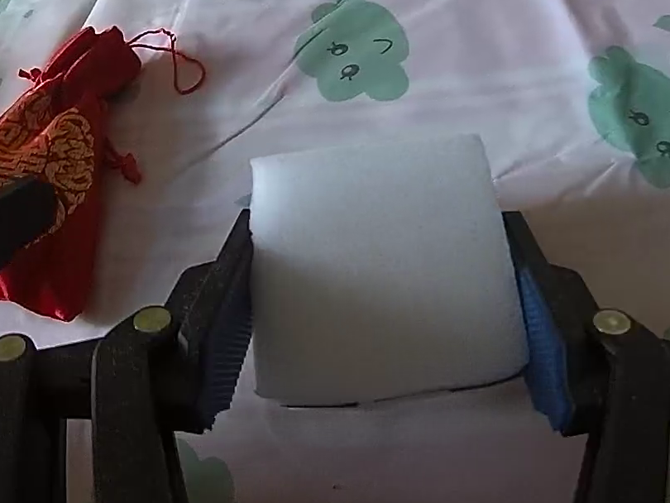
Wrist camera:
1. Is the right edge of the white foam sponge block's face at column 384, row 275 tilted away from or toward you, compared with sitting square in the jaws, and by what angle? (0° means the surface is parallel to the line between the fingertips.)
toward me by 5°
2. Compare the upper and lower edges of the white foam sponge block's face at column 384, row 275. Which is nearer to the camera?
the lower edge
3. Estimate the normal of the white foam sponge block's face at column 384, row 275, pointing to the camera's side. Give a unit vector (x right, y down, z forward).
(-0.16, -0.35, -0.92)
